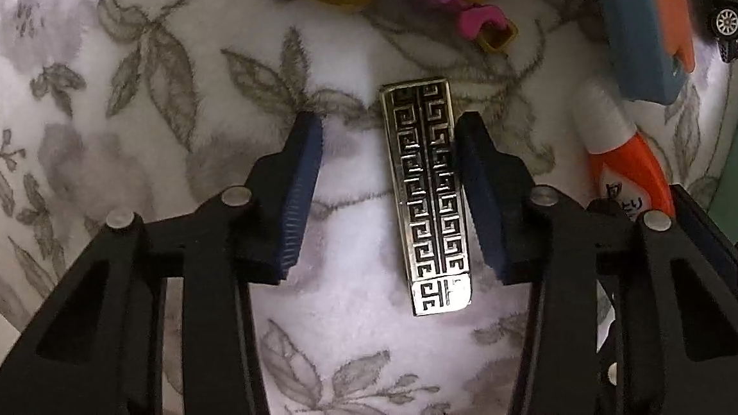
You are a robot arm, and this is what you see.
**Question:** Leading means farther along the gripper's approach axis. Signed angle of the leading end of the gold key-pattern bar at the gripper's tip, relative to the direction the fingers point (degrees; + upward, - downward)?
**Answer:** 61

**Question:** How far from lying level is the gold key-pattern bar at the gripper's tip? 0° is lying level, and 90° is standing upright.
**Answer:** 8 degrees

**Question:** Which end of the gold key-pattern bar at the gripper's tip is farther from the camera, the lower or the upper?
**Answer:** Lower

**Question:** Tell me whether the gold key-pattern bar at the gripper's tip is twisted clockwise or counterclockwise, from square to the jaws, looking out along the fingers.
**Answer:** CCW

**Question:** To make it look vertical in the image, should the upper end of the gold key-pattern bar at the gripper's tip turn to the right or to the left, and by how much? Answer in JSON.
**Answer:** {"turn": "right", "degrees": 9}

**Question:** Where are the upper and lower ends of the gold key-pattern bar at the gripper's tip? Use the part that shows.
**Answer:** [410, 80] and [447, 312]

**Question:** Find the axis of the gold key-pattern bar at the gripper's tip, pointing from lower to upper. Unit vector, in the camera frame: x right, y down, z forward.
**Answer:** (-0.15, -0.96, -0.22)

